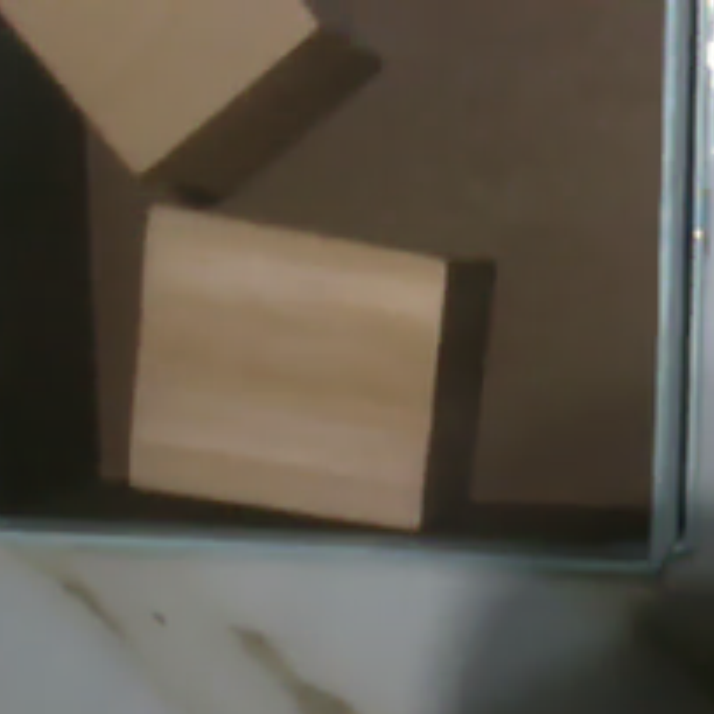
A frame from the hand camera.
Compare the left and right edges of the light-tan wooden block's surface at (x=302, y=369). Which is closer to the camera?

The right edge.

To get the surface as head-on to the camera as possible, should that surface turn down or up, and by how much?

Turn it up by 5°.

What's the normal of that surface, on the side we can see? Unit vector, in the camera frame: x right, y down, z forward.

(-0.24, 0.08, -0.97)

